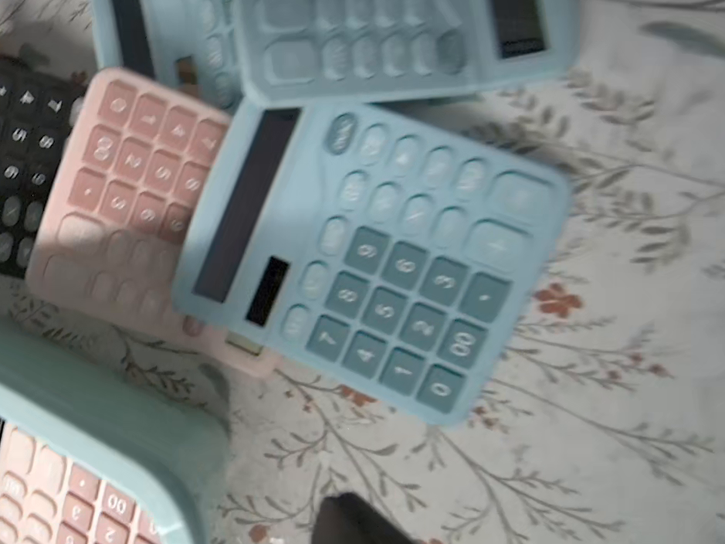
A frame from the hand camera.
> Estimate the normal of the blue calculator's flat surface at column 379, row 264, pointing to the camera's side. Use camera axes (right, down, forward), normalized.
[0.27, 0.12, -0.96]
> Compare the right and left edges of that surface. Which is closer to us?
The left edge
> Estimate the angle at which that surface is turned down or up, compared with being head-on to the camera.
Down by 7 deg
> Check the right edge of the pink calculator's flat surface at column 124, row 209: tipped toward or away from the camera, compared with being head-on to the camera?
Away from the camera
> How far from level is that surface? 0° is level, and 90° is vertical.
38 deg
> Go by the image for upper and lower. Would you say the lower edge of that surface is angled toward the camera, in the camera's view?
No
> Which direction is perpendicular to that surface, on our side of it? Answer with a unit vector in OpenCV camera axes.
[0.56, 0.24, -0.79]
